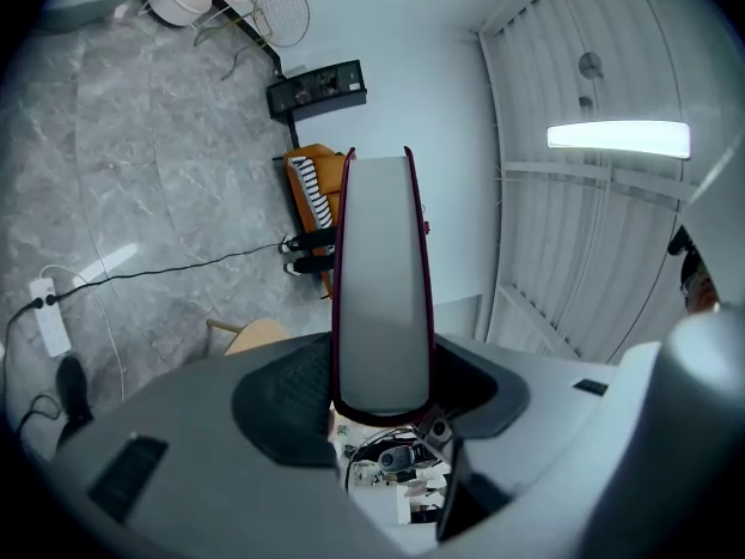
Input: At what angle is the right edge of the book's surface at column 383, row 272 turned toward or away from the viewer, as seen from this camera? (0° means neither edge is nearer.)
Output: Toward by 2 deg.
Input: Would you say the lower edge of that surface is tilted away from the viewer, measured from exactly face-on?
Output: No.
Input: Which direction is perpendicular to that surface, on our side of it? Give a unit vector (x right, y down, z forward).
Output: x=-0.10, y=-0.16, z=-0.98
